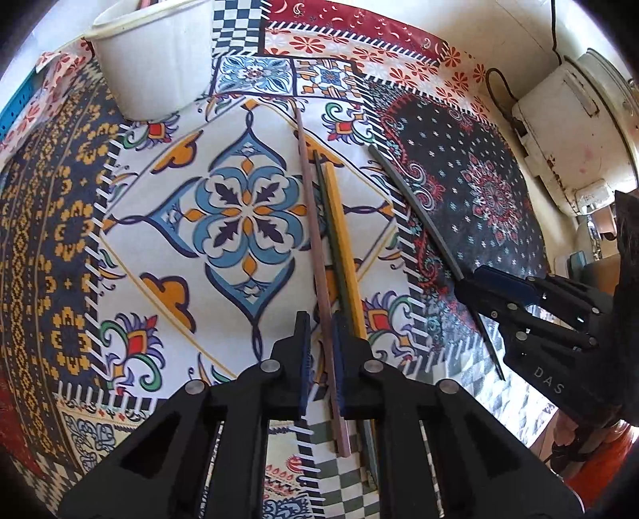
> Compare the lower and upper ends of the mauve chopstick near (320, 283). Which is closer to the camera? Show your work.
Ends: lower (342, 457); upper (298, 108)
Axis, upper to lower (right, down, forward): x=0.12, y=0.97, z=-0.20
Result: The lower end
